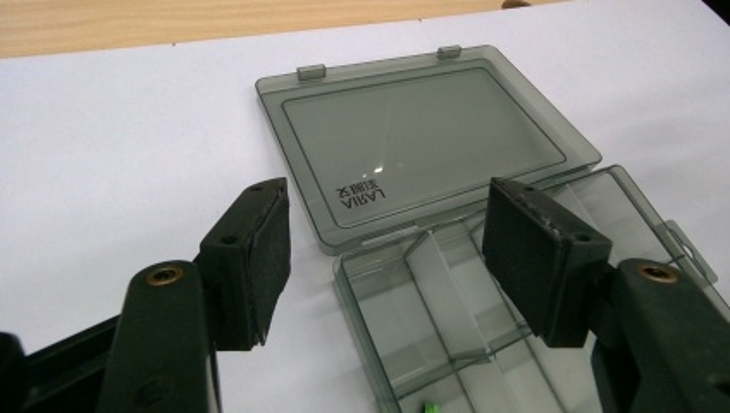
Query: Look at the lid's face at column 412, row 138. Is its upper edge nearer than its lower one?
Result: No
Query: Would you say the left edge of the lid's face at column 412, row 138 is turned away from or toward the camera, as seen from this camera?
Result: Toward
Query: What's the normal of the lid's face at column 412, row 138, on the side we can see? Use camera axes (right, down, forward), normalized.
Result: x=0.21, y=-0.43, z=-0.88
